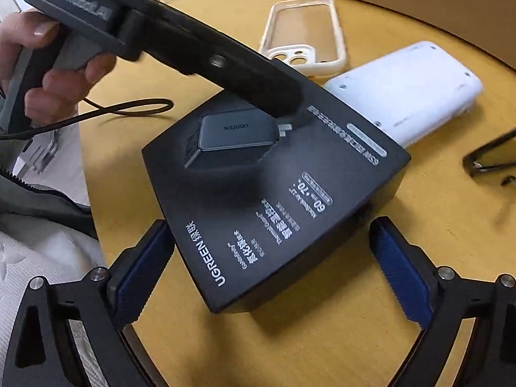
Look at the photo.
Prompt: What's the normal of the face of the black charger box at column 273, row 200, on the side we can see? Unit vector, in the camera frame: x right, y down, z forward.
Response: x=-0.29, y=-0.41, z=-0.87

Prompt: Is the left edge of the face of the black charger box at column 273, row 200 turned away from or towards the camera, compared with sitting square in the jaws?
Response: away

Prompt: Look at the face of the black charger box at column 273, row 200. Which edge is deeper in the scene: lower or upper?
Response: upper

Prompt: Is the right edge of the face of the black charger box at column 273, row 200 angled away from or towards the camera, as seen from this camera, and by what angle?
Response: towards by 15 degrees

